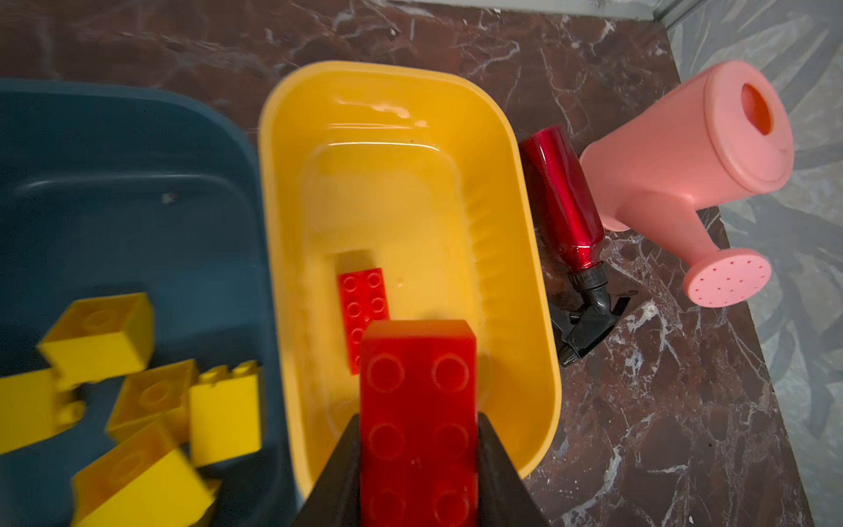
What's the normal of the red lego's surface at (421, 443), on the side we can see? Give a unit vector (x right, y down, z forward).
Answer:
(0.04, -0.04, -1.00)
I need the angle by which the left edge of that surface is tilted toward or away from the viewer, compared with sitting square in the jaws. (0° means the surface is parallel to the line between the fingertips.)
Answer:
2° toward
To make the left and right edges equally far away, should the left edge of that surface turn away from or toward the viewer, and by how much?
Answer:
turn it 3° away from the viewer
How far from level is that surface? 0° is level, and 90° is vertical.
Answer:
18°
